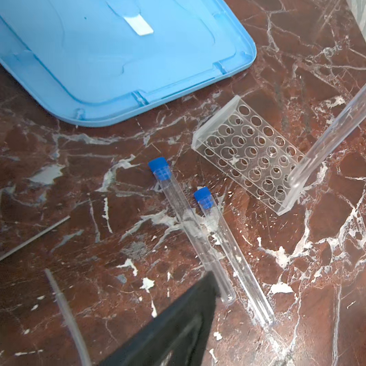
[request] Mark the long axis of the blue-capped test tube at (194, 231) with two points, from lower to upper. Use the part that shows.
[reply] (234, 301) and (154, 159)
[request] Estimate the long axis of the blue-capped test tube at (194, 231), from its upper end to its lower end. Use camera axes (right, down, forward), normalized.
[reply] (0.46, 0.86, -0.23)
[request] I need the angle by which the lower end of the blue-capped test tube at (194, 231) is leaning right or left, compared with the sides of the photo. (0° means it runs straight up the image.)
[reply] right by 29 degrees
